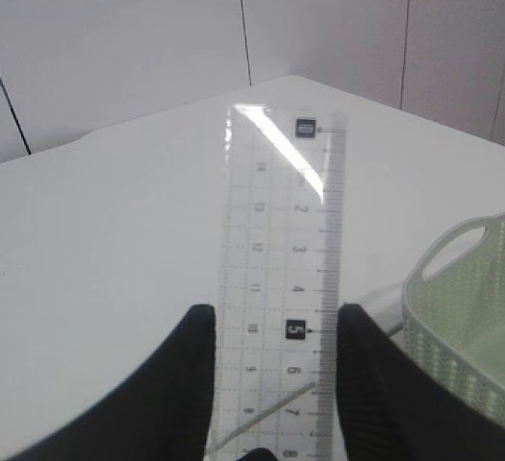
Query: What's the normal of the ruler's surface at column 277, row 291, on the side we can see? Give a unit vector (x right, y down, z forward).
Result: [-0.04, 0.11, -0.99]
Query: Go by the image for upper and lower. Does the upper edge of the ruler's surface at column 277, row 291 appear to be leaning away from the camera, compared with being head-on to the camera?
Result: nope
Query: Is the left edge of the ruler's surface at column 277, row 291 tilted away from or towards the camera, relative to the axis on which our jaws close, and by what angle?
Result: 0 deg
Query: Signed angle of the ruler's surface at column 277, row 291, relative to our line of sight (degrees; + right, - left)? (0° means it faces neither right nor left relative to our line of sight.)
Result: 0
